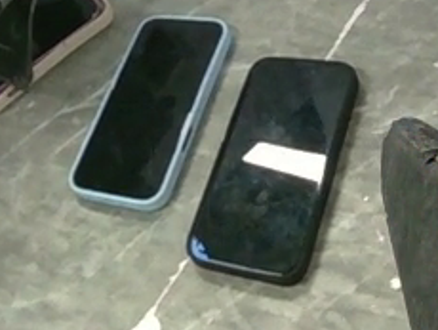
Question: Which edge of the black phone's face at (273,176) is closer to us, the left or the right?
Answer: Right.

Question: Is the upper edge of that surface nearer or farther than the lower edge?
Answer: Farther.

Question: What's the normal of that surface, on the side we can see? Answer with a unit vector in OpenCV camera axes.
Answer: [-0.32, -0.48, -0.82]

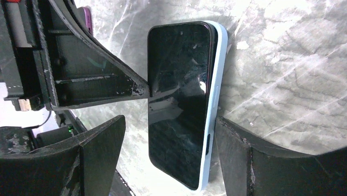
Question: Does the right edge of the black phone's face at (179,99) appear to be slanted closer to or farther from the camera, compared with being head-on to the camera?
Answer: Closer.

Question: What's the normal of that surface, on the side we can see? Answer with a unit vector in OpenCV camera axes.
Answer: [-0.68, 0.18, -0.71]

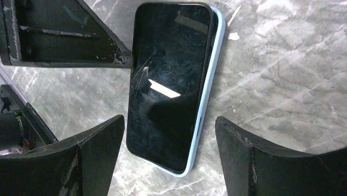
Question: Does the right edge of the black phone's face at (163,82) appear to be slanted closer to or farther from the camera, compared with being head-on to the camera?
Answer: Closer.

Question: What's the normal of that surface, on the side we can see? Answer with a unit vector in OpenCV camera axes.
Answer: [-0.44, 0.15, -0.88]

